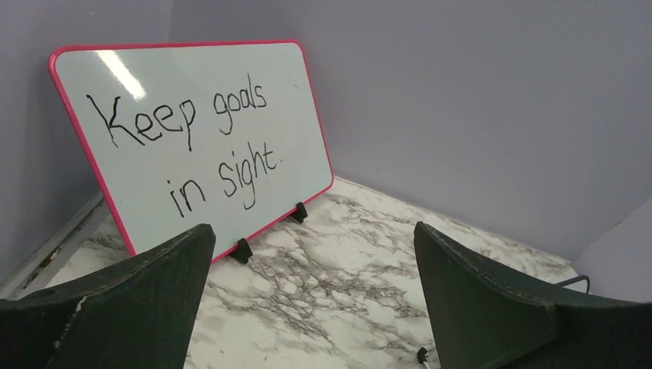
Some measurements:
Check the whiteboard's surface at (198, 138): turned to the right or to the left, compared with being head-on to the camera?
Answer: Right
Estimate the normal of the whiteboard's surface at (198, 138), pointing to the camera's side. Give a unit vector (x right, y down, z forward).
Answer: x=0.80, y=-0.04, z=-0.61
